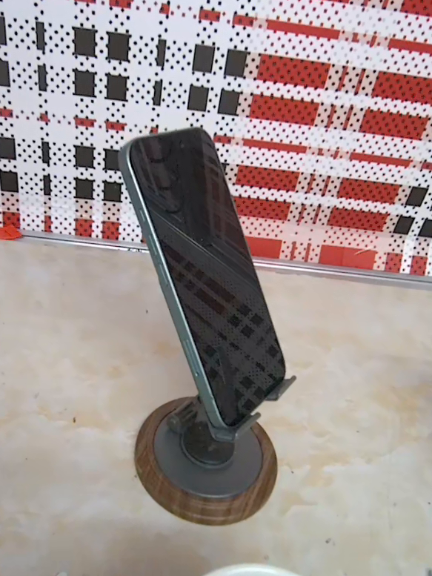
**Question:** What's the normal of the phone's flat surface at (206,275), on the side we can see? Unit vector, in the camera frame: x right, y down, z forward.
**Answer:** [0.75, -0.19, -0.63]

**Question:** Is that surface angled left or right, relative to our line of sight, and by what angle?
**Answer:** 49 deg right

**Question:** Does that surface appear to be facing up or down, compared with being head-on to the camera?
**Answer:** Up

